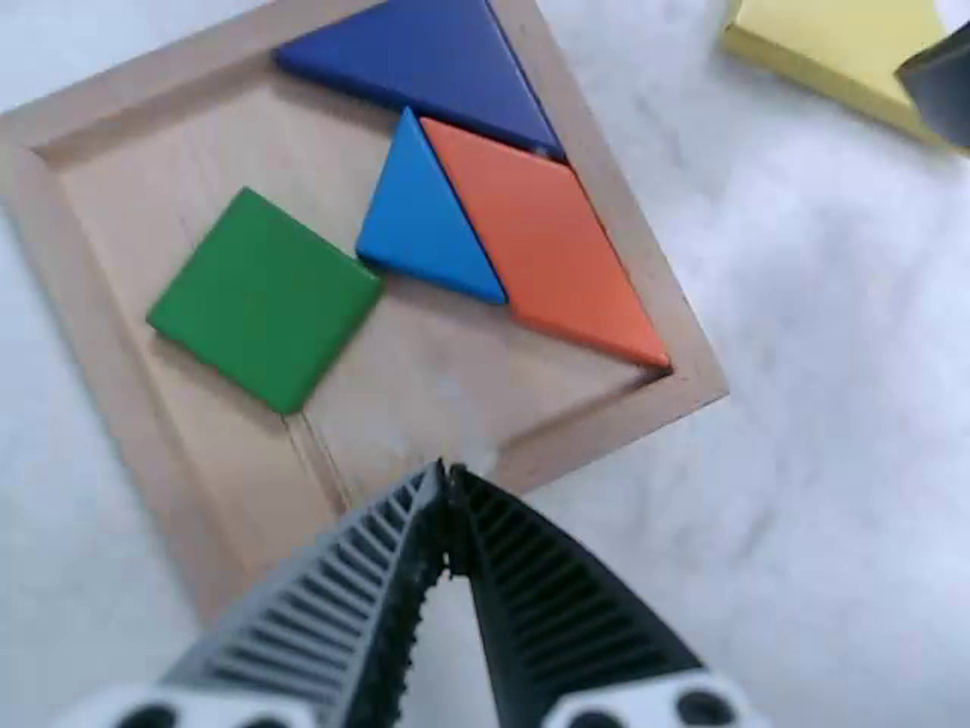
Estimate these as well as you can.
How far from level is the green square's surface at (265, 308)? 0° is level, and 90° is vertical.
1 deg
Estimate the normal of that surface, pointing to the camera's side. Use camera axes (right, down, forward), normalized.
(0.07, 0.01, -1.00)
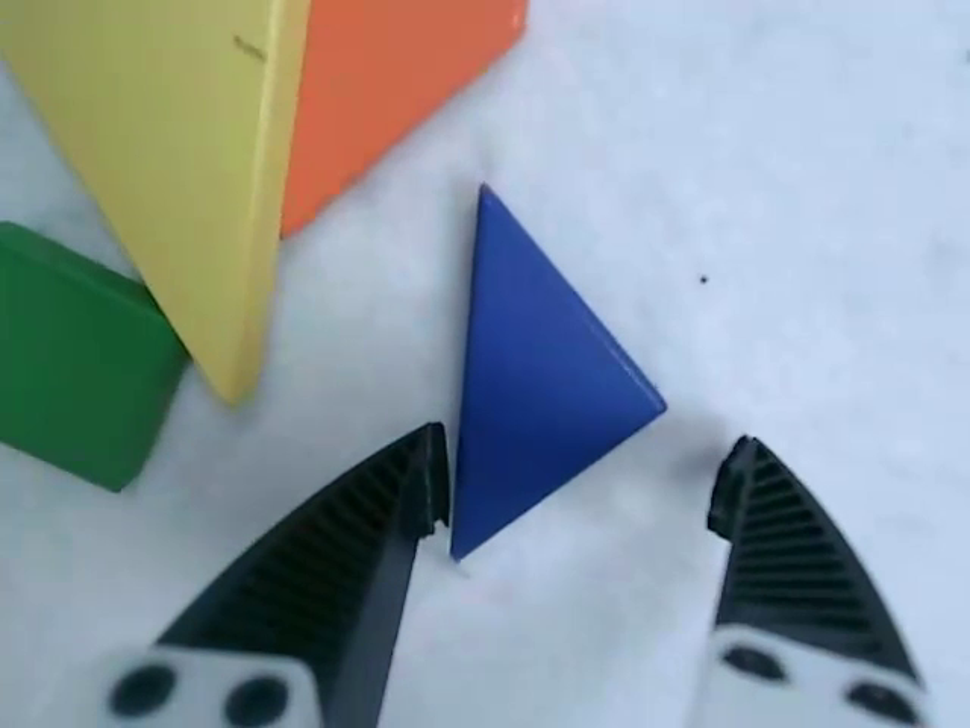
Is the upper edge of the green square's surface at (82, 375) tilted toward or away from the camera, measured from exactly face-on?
toward the camera
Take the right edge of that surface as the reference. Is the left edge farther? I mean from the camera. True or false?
true
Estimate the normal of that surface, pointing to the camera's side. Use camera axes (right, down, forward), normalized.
(-0.08, 0.36, -0.93)
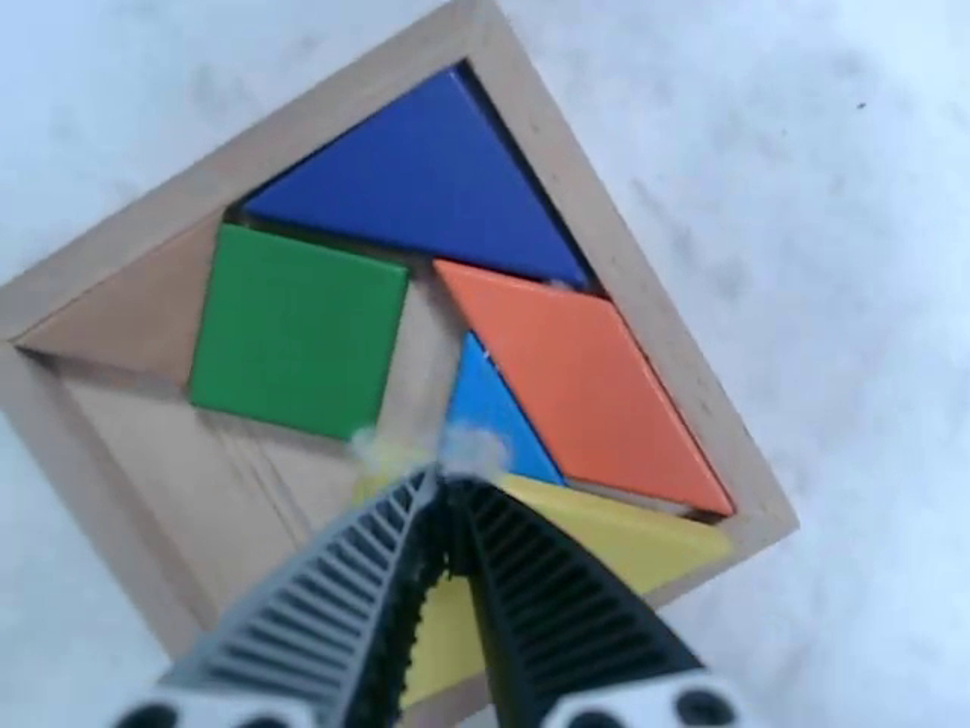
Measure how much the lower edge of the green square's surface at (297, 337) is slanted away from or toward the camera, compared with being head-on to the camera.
away from the camera by 10 deg
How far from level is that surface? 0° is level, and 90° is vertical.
3 deg
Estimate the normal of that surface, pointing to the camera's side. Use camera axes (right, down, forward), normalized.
(-0.02, 0.20, -0.98)
